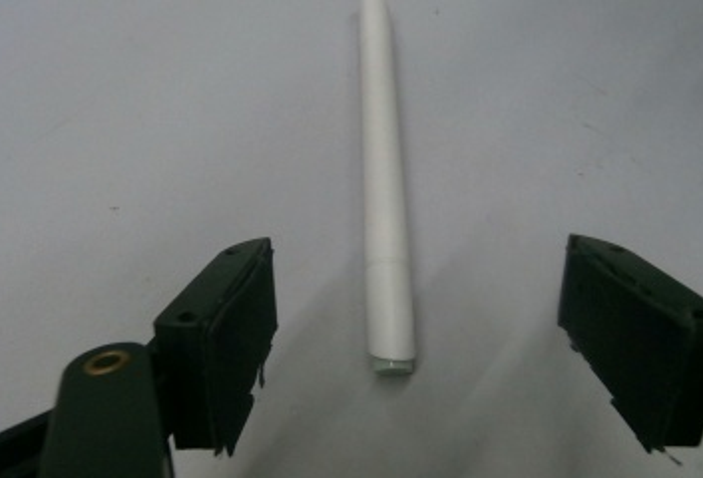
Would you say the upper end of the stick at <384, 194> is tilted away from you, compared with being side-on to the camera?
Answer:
yes
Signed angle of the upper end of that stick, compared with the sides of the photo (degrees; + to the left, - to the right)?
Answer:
3
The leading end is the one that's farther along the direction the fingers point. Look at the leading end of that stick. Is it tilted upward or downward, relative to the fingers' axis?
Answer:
up
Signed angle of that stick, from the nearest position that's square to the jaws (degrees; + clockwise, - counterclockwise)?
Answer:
-3
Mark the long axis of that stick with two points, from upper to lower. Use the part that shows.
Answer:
<372, 0> and <395, 374>
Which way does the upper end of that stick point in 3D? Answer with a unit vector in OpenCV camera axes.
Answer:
x=-0.02, y=-0.89, z=0.45
